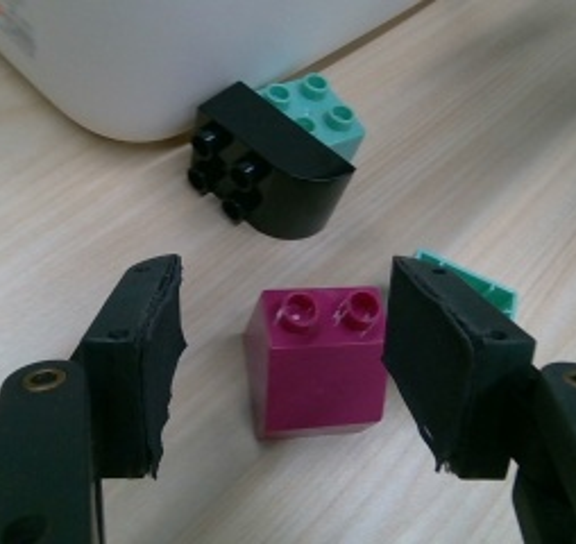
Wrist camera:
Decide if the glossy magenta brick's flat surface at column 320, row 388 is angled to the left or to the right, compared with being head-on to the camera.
Right
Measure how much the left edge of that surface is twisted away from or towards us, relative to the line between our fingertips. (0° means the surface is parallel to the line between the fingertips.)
Towards by 11 deg
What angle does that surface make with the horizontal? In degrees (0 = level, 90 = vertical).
46 deg
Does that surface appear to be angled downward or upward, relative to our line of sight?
Down
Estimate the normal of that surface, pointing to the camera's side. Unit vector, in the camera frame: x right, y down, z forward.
x=0.26, y=0.30, z=-0.92
